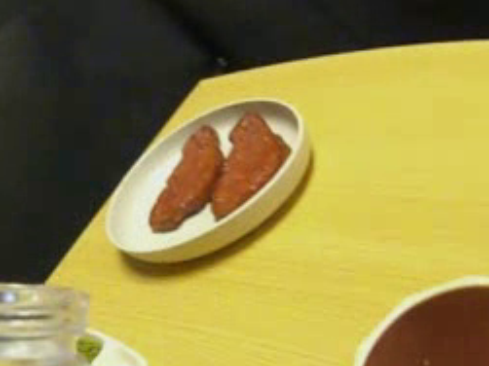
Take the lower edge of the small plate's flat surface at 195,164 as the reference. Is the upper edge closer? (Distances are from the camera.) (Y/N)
N
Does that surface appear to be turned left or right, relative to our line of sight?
Left
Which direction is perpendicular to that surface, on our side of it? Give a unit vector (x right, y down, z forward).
x=-0.47, y=-0.69, z=-0.56
